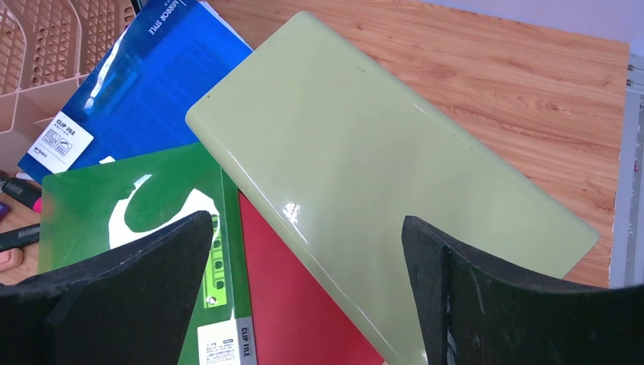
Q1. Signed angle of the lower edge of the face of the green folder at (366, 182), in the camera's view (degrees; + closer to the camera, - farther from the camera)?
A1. 14

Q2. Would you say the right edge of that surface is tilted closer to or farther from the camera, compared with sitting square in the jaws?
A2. closer

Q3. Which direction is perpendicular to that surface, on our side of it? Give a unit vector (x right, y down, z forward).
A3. (-0.20, -0.25, -0.95)

